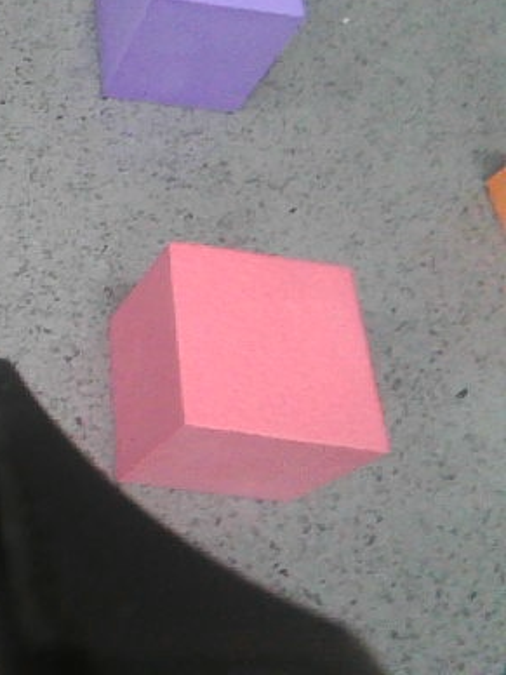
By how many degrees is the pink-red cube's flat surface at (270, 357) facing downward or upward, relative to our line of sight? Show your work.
Normal (right, down, forward): x=0.43, y=-0.42, z=-0.80
Result: Up by 27 deg

